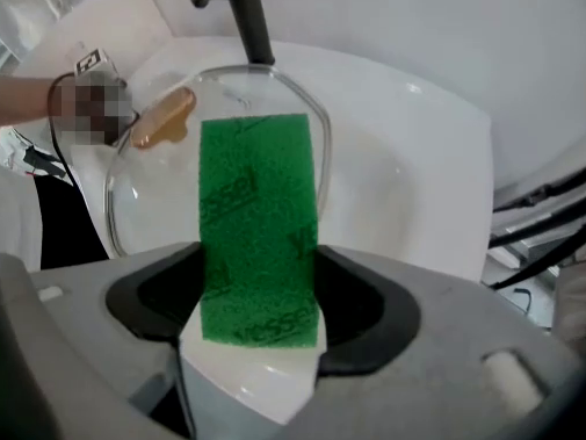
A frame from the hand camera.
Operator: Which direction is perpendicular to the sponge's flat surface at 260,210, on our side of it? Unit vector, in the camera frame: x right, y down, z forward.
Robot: x=0.15, y=0.13, z=-0.98
